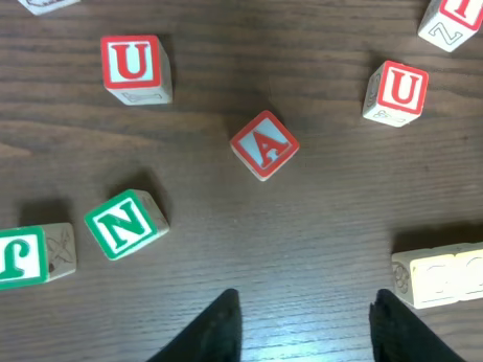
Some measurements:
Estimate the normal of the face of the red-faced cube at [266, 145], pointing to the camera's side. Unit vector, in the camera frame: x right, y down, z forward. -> [-0.03, -0.06, -1.00]
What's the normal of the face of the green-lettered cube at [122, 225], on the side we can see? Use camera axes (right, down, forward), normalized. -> [-0.01, -0.07, -1.00]
